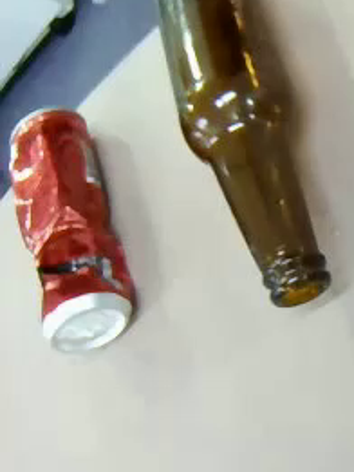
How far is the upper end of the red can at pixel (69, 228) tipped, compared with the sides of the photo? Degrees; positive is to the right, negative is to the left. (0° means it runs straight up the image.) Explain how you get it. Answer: Ends: upper (41, 110); lower (107, 343)
Result: -16
